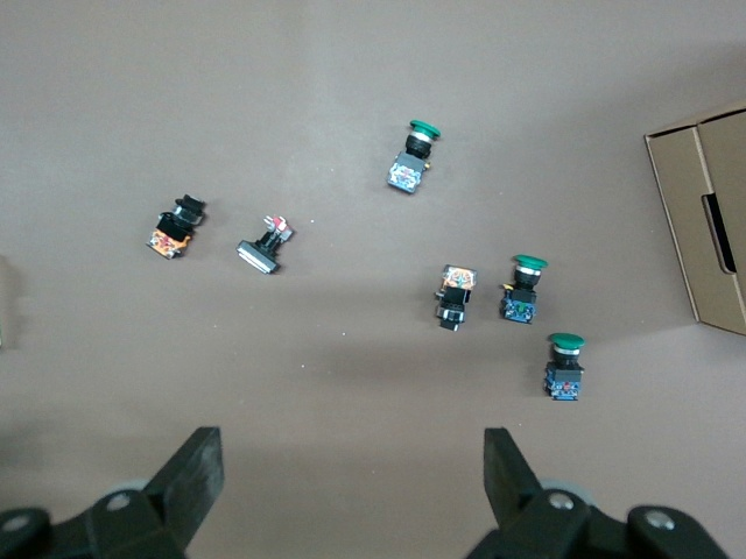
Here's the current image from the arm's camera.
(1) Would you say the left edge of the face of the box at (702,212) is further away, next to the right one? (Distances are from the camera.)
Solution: Yes
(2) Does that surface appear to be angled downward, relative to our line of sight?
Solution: Yes
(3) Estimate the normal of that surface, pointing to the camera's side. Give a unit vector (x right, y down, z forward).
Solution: x=-0.94, y=0.33, z=0.04
